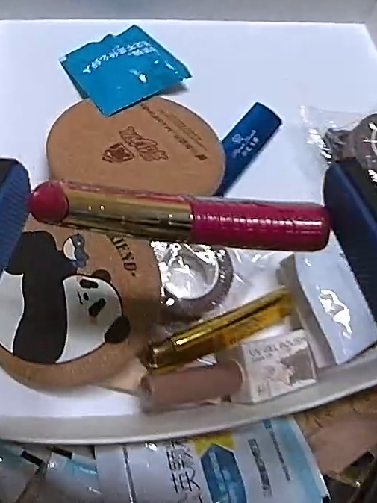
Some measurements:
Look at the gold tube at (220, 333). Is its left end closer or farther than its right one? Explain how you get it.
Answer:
Ends: left (143, 364); right (294, 297)
Axis, right to left (right, down, forward): (-0.88, 0.34, -0.33)
Result: closer
